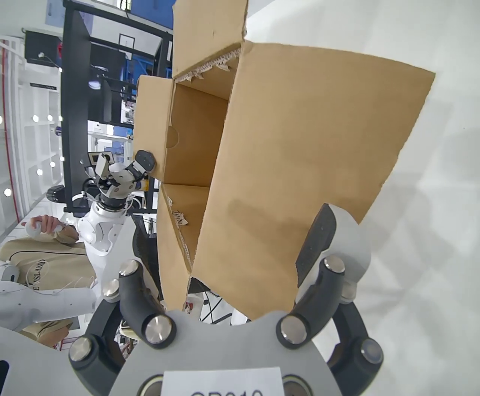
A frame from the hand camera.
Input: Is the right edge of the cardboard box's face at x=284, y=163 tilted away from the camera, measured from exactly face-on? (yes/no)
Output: No
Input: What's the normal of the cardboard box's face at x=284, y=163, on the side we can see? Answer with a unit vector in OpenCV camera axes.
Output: x=-0.44, y=0.22, z=-0.87
